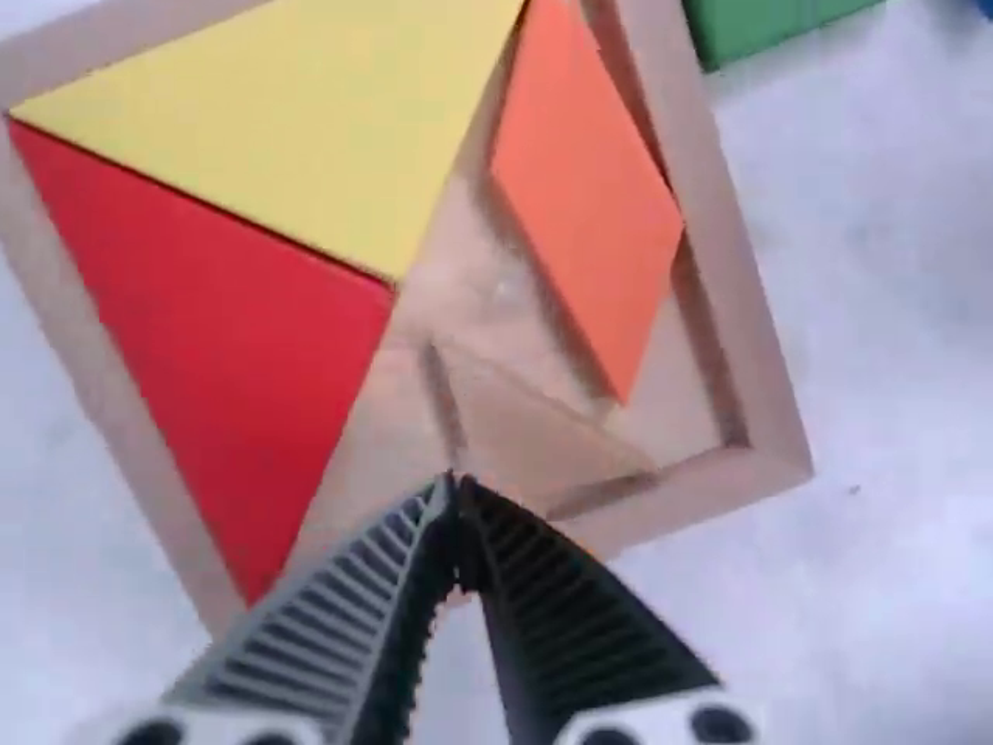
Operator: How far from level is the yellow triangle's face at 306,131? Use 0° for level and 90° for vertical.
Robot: 3°
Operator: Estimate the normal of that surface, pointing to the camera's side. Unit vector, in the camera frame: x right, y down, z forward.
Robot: [0.06, 0.25, -0.97]
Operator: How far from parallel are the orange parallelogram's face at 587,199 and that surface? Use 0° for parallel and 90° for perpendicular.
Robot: 2°
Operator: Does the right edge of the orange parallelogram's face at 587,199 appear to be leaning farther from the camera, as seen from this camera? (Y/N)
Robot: Y
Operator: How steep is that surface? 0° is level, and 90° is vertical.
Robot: 2°
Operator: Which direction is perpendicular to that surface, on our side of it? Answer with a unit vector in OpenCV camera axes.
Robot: [0.09, 0.25, -0.96]
